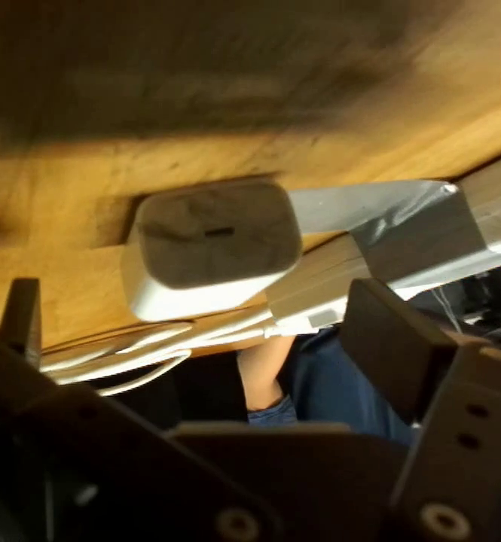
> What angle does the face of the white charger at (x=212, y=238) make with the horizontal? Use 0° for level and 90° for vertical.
84°
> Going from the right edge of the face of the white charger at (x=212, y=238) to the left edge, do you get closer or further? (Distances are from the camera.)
Closer
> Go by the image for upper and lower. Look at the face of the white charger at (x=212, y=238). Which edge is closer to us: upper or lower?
Lower
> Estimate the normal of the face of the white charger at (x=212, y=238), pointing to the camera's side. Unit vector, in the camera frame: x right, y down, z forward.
x=0.31, y=-0.18, z=-0.93
